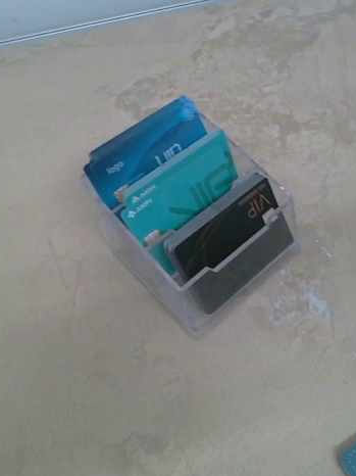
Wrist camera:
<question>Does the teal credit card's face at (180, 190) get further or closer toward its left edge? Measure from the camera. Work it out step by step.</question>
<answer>Normal (right, down, forward): (0.47, 0.09, -0.88)
Result: closer</answer>
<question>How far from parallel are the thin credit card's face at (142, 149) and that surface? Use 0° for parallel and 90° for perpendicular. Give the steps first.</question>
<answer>Normal (right, down, forward): (0.47, 0.08, -0.88)
Other normal: (0.47, 0.09, -0.88)
Result: 0 degrees</answer>
